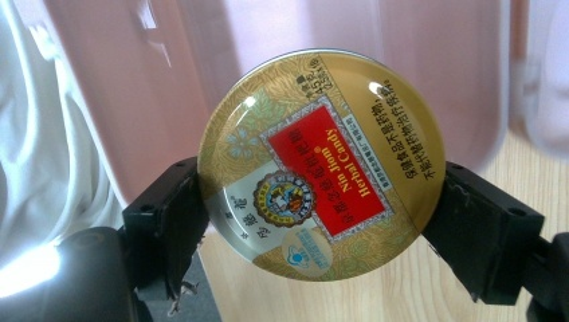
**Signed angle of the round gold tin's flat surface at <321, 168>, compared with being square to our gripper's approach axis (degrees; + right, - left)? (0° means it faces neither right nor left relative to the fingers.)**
-3

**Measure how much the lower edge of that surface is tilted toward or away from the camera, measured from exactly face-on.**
Away by 17°.

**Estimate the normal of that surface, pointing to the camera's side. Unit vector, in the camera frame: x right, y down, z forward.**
x=-0.05, y=0.28, z=-0.96

